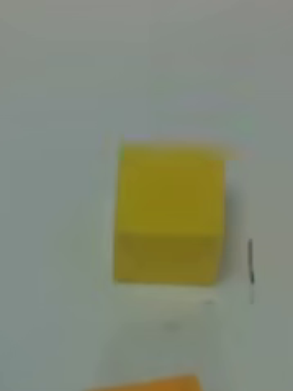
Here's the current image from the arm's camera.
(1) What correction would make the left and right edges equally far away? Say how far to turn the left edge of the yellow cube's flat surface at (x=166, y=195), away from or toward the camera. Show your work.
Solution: Normal (right, down, forward): x=0.06, y=-0.57, z=-0.82
Result: turn it away from the camera by 5°
